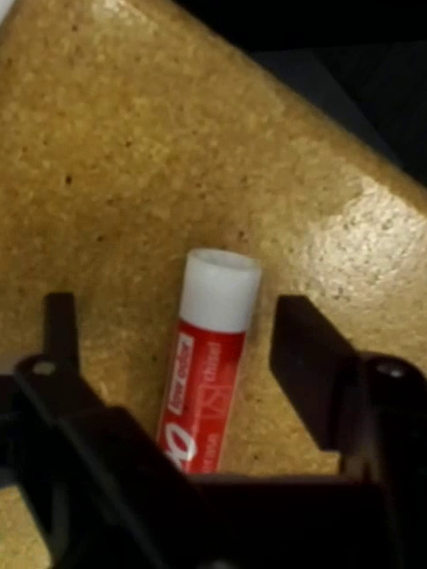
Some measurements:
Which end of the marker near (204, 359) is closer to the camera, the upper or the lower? Upper
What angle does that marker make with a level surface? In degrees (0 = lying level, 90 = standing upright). 3°
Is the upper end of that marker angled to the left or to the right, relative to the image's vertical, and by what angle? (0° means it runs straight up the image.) 10° right
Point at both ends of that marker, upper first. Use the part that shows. (223, 249) and (184, 473)
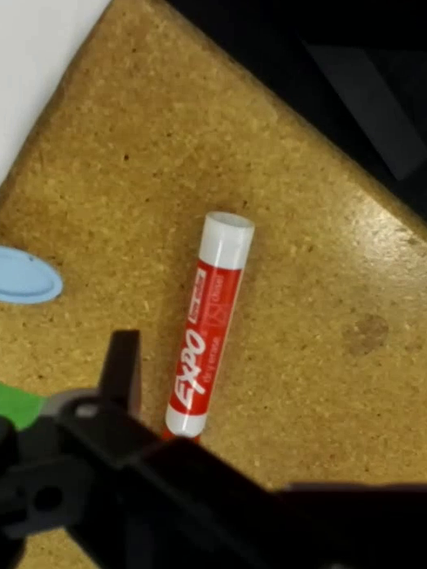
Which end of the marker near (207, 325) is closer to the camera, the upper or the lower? Upper
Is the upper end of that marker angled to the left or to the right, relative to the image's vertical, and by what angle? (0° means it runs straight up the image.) 12° right
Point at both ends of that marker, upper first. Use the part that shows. (230, 213) and (182, 441)
